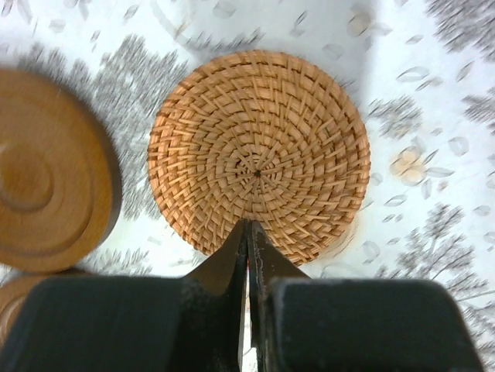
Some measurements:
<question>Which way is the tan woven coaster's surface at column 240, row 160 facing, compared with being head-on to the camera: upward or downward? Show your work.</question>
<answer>Normal (right, down, forward): (-0.15, 0.26, -0.96)
Result: down</answer>
